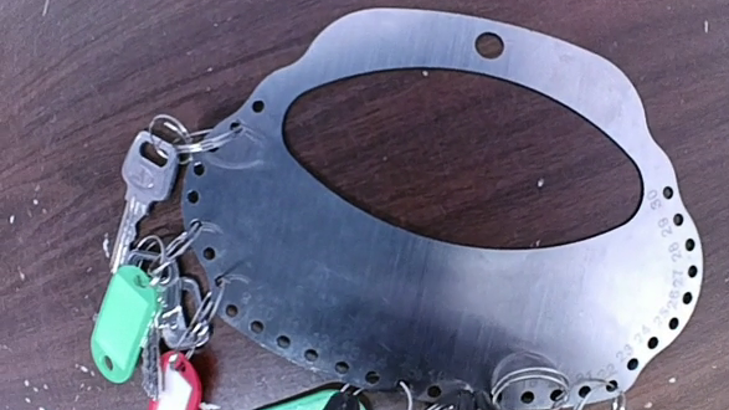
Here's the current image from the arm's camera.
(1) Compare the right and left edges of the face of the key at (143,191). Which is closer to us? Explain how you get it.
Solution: Normal (right, down, forward): (-0.19, 0.01, -0.98)
Result: right
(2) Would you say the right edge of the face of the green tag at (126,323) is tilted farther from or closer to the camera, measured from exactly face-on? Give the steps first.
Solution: Normal (right, down, forward): (-0.13, -0.01, -0.99)
Result: closer
